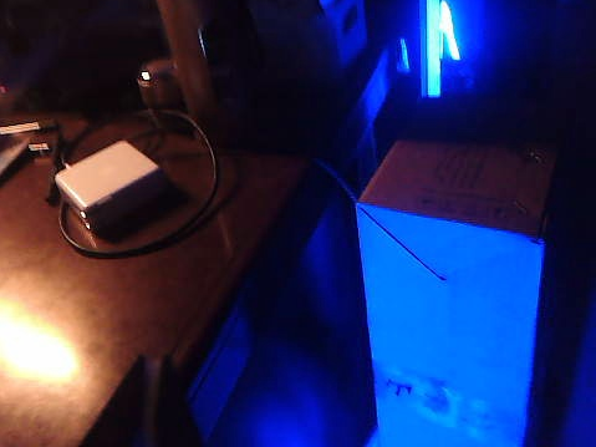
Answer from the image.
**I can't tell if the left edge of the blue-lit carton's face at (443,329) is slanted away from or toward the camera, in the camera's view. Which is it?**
away

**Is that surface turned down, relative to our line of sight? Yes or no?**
yes

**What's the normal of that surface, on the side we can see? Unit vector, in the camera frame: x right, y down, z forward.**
x=-0.45, y=0.60, z=-0.67

